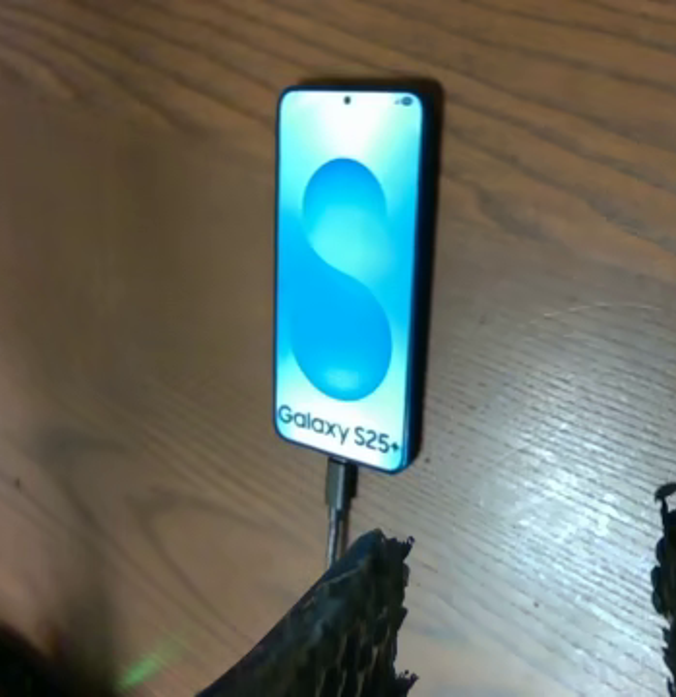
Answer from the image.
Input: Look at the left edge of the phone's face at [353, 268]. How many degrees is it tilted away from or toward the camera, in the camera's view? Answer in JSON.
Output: {"direction": "away", "degrees": 39}
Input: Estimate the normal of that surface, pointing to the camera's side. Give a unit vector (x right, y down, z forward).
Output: x=-0.64, y=0.17, z=-0.75
